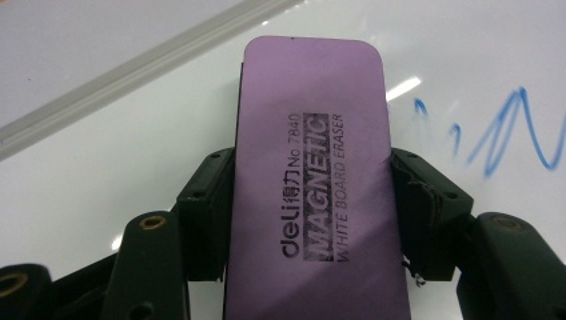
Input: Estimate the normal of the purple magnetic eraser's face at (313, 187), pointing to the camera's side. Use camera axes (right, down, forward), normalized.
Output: [0.03, -0.31, -0.95]
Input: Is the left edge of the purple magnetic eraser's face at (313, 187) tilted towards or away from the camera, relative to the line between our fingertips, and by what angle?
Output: Towards by 2 degrees
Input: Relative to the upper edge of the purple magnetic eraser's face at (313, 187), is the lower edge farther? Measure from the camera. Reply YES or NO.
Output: NO
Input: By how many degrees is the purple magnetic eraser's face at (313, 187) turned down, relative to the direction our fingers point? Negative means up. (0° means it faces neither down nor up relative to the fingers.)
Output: -35
